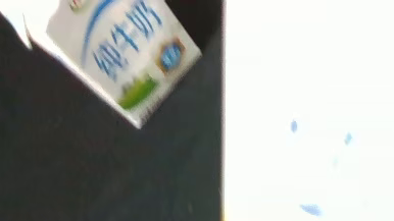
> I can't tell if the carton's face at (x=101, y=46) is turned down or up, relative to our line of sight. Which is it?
down
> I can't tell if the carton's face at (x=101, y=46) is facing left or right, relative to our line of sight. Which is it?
right
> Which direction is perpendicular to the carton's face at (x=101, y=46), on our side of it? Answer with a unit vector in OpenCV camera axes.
(0.70, 0.38, -0.60)
